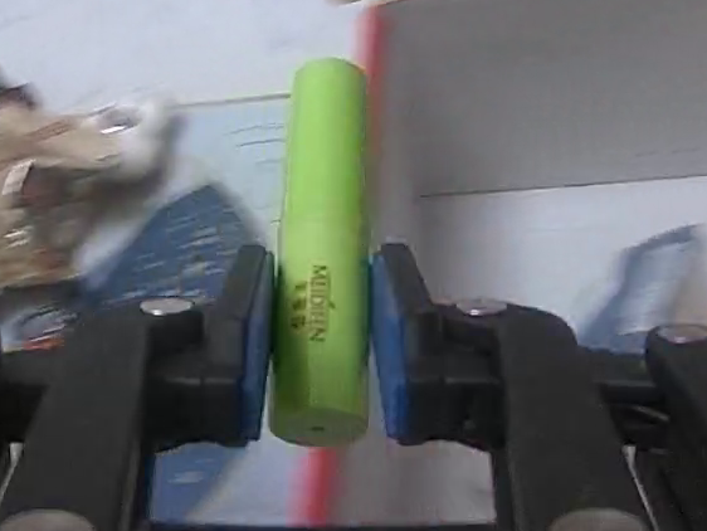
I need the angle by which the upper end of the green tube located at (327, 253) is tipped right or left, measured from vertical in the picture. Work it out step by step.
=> Ends: upper (337, 59); lower (318, 446)
Result: Right by 3°.
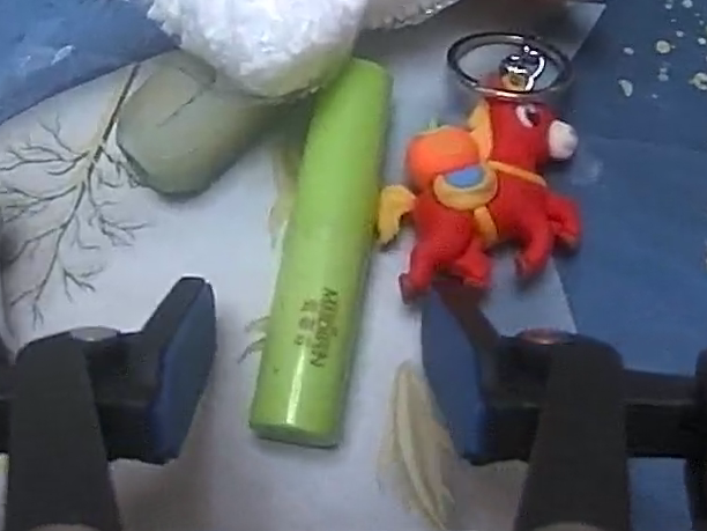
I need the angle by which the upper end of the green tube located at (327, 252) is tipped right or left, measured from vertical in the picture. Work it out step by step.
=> Ends: upper (362, 60); lower (291, 443)
Result: Right by 10°.
